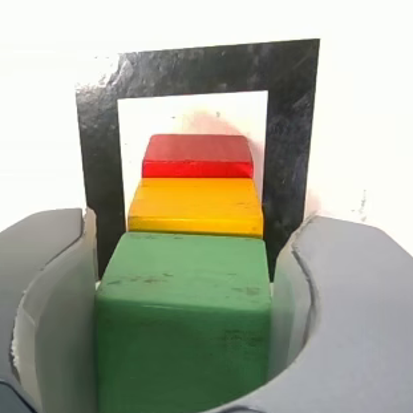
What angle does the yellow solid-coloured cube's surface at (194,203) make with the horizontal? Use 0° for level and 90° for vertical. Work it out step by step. Normal (right, down, forward): [0.03, -0.93, -0.36]
Up: [0.01, 0.36, -0.93]
Result: 90 deg
